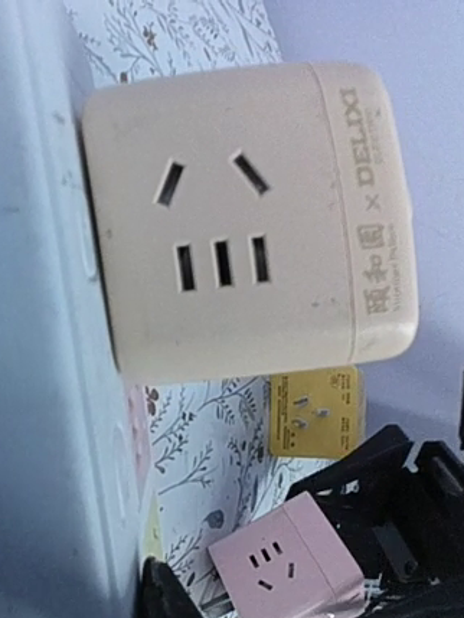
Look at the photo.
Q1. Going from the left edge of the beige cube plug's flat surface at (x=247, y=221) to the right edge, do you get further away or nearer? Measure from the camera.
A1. further away

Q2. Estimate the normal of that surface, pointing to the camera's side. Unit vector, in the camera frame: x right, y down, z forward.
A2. [0.13, 0.08, -0.99]

